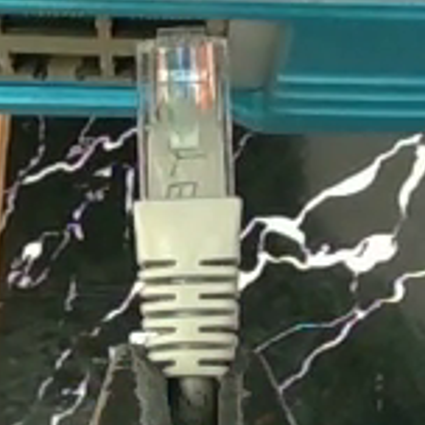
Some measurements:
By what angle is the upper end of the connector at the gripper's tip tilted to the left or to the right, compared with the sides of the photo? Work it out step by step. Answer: Ends: upper (175, 31); lower (199, 380)
Result: Left by 4°
